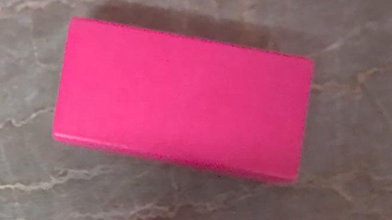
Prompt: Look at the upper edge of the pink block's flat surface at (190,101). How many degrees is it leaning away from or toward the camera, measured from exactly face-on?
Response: away from the camera by 11 deg

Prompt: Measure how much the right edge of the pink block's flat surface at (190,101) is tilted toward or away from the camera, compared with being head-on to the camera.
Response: away from the camera by 8 deg

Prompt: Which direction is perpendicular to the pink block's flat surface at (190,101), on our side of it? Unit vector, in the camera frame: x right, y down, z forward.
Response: (0.15, -0.17, -0.97)

